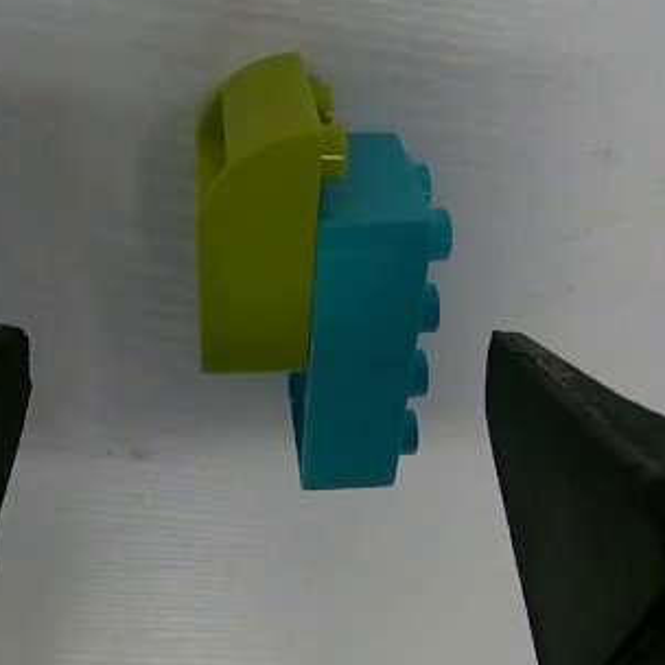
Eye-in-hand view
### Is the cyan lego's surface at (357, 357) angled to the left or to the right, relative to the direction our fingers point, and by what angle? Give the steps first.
Normal (right, down, forward): (0.14, 0.62, -0.77)
Fingers: (-0.03, -0.83, 0.56)
Result: To the right by 6 deg.

